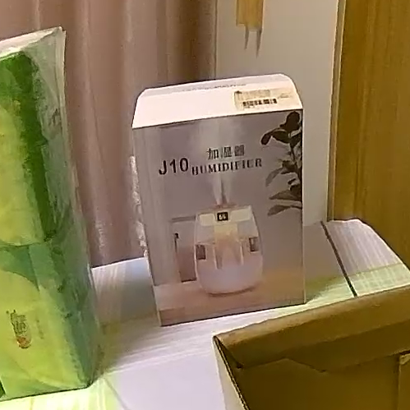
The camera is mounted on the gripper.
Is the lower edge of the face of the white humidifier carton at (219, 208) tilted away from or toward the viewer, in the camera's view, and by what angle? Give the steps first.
Normal (right, down, forward): x=0.03, y=0.38, z=-0.93
Result: 23 degrees away
